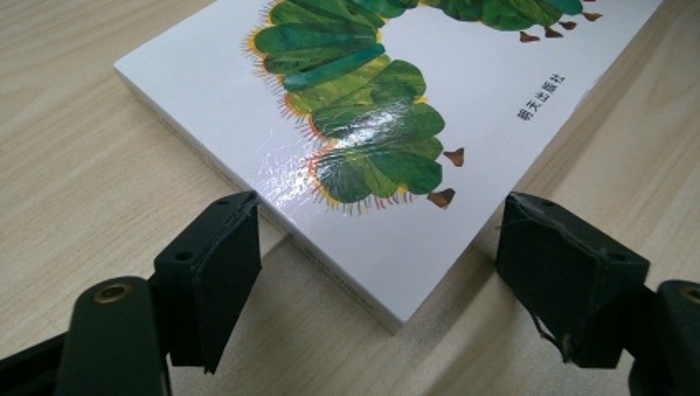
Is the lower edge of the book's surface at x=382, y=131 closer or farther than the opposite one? Closer.
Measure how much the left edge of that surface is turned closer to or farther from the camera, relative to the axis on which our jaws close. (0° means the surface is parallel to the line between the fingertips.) 0 degrees.
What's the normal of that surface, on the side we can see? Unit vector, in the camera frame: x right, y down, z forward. x=0.01, y=-0.46, z=-0.89
